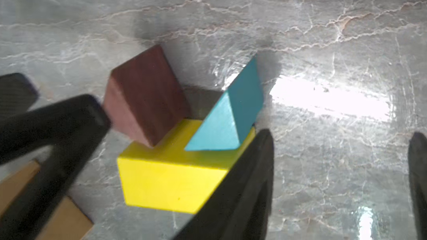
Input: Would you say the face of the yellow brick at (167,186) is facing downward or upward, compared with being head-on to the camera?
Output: down
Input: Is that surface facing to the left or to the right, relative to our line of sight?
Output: left
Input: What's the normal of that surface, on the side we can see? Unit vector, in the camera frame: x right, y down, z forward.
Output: (-0.45, 0.58, -0.68)
